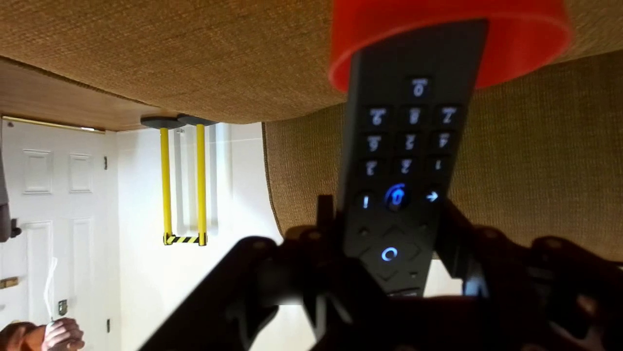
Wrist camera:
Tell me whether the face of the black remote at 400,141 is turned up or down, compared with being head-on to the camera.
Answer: down
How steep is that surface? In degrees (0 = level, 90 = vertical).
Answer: 60 degrees
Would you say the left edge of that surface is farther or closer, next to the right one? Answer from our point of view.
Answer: closer
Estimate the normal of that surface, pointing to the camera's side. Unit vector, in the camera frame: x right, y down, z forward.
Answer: [0.14, 0.41, -0.90]
